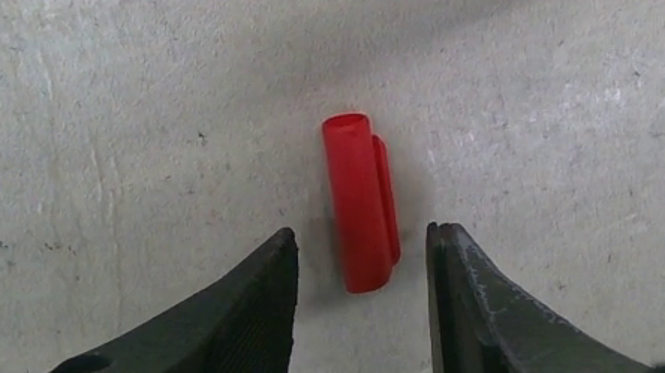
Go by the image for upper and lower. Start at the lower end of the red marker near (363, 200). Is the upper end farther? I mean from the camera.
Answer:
No.
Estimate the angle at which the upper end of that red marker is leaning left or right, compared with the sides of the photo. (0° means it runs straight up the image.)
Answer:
10 deg left.
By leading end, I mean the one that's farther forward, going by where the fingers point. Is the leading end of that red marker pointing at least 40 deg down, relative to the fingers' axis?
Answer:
No.
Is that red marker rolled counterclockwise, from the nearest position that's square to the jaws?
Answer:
Yes.
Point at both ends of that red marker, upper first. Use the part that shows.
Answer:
(348, 113) and (378, 290)
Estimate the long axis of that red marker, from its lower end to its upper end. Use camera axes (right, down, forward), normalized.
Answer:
x=-0.17, y=-0.92, z=-0.34
